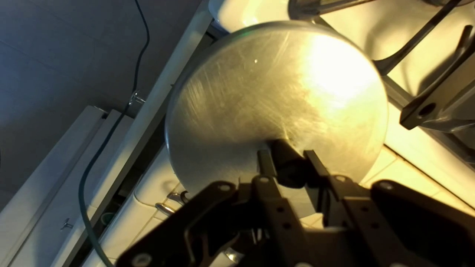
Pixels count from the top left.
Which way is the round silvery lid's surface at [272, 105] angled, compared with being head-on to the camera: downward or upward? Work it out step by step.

Normal (right, down, forward): x=0.05, y=0.46, z=-0.89
Result: downward

